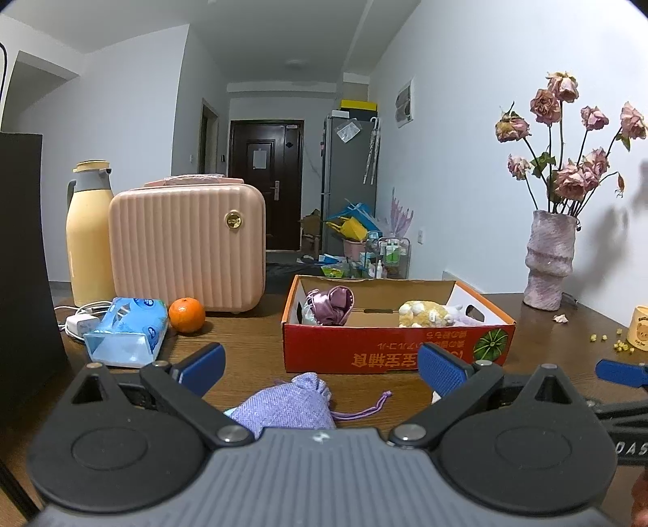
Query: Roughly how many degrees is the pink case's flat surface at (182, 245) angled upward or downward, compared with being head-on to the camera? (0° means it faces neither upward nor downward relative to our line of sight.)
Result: Down by 10°.
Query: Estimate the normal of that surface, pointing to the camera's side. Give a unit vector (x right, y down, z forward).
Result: (0.14, 0.23, -0.96)
